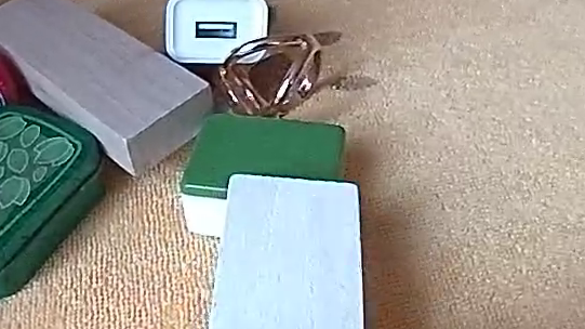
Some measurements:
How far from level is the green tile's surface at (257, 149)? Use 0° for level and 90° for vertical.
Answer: 3°.
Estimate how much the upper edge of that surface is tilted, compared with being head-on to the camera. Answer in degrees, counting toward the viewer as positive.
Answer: -45
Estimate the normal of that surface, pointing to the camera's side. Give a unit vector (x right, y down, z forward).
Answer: (0.03, -0.69, -0.72)
